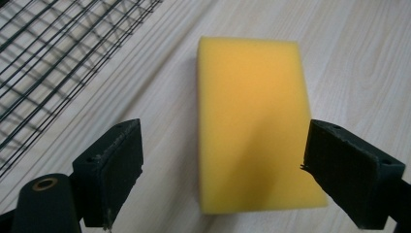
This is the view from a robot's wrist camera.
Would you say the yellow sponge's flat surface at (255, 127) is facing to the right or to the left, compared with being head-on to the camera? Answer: Right
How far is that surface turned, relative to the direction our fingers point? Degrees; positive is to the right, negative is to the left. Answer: 9
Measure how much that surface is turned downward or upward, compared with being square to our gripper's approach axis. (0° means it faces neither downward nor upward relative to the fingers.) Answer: 32° up
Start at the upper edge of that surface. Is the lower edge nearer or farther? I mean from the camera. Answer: Nearer
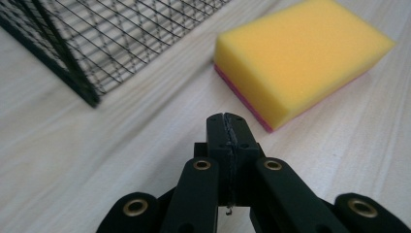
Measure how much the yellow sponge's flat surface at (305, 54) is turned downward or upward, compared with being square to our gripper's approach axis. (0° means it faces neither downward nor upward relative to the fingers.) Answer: 45° up
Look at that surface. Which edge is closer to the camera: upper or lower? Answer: Lower
